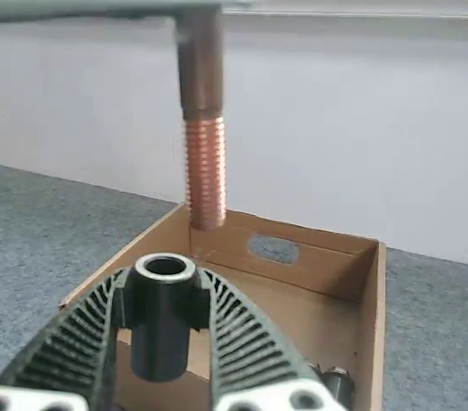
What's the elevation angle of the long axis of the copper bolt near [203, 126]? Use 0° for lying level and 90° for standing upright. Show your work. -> Ends: lower [207, 230]; upper [198, 8]
Axis, upper to lower (right, down, forward): [0.01, 0.94, 0.35]
Up: [0.07, -0.91, -0.41]
Result: 84 deg
